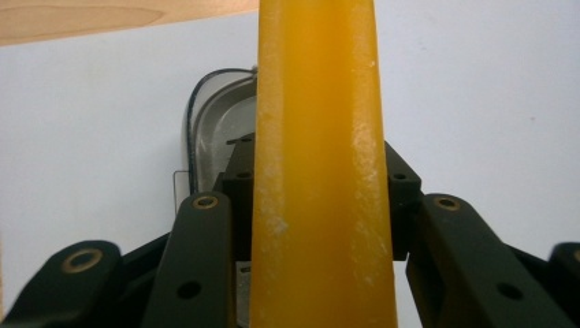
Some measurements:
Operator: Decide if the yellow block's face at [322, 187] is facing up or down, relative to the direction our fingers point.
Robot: Up.
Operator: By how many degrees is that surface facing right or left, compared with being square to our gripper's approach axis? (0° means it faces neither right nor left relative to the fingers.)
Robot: 1 degree left.
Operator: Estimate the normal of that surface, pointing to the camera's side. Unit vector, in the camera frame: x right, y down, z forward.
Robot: [-0.01, -0.21, -0.98]
